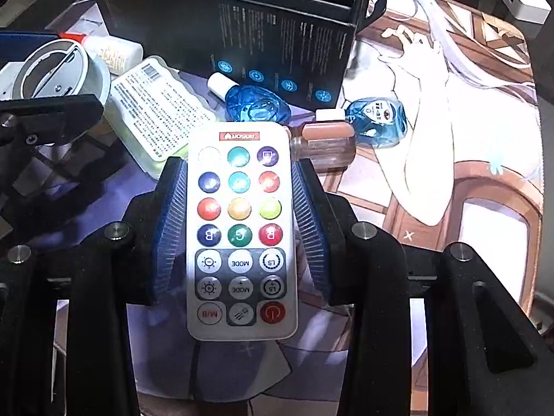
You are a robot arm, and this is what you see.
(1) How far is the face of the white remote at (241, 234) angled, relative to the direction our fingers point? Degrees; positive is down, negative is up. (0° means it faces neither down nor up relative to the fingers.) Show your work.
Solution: Normal (right, down, forward): x=0.14, y=-0.16, z=-0.98
Fingers: x=-0.10, y=-0.58, z=0.80
Result: -45
